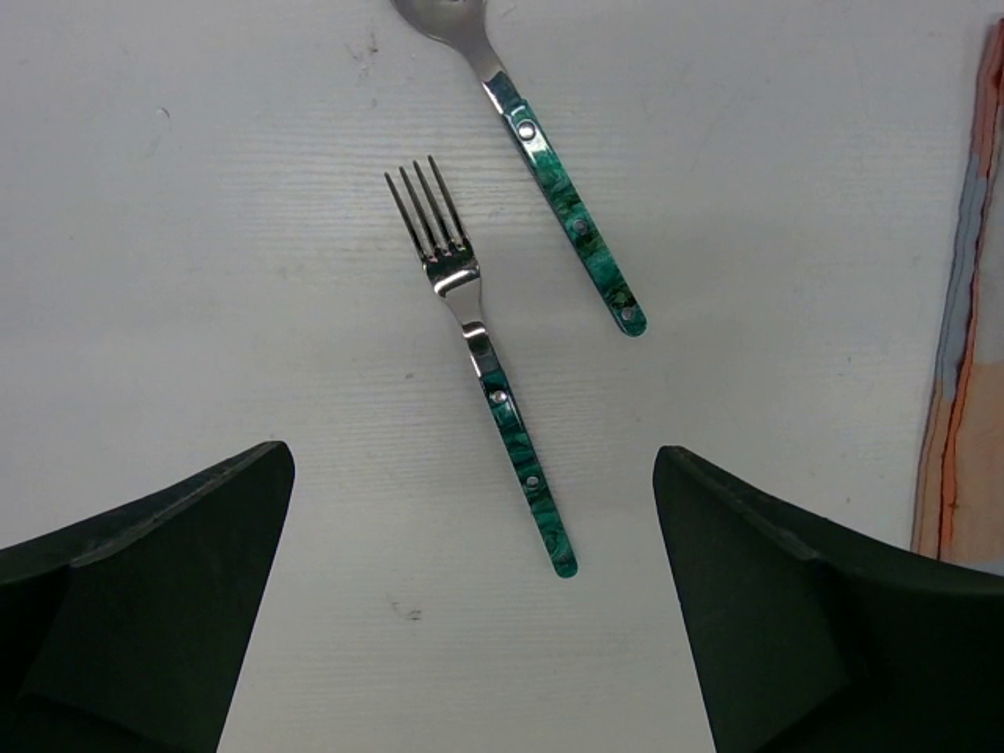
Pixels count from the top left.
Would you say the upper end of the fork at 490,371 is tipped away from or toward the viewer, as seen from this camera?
Toward
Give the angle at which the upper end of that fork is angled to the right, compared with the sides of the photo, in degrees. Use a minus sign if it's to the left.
-21
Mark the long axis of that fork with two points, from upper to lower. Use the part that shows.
410,163 and 568,577
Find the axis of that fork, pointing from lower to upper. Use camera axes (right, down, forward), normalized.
x=-0.35, y=-0.92, z=-0.16
